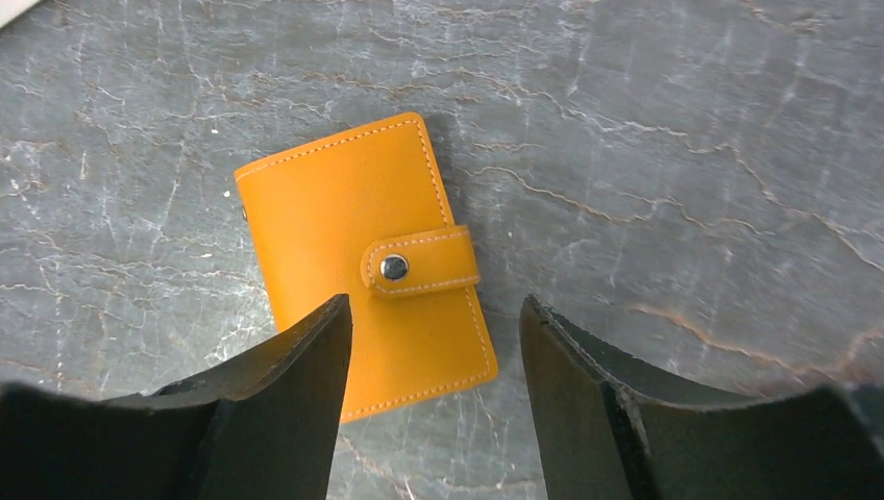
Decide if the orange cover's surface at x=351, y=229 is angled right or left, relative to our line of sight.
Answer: left
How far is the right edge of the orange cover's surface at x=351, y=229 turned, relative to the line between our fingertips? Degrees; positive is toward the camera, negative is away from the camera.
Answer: 5
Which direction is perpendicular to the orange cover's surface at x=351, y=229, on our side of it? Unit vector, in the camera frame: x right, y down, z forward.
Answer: (-0.08, 0.04, -1.00)
